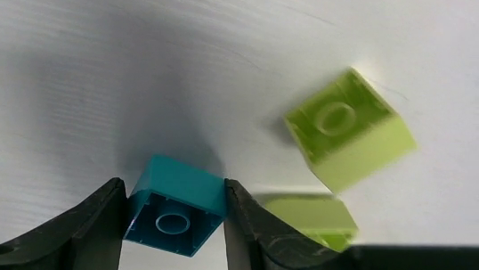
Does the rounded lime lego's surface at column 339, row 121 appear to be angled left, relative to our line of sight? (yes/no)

yes

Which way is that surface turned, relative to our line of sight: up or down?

up

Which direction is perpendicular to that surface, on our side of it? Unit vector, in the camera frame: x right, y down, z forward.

x=-0.59, y=-0.59, z=-0.55

